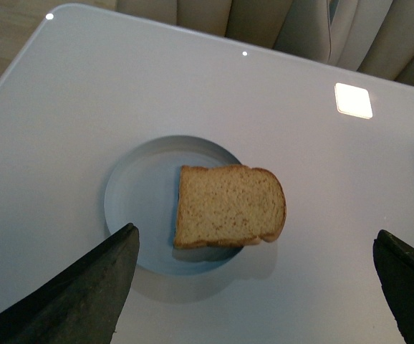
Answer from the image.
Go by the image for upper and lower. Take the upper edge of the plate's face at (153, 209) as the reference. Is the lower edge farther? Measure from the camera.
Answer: No
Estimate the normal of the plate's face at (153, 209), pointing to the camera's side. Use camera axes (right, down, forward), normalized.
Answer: x=0.12, y=-0.51, z=-0.85
